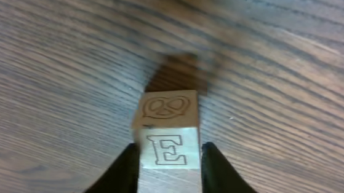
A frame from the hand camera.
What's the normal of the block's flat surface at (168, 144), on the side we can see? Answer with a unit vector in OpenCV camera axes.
x=-0.07, y=0.52, z=-0.85
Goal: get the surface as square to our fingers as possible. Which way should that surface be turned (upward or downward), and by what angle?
turn it up by 1 degree
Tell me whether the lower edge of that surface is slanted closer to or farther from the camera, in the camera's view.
farther
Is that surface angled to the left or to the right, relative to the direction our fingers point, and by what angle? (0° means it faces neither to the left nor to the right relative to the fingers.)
left by 5 degrees
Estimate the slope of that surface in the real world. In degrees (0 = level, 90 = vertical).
4 degrees
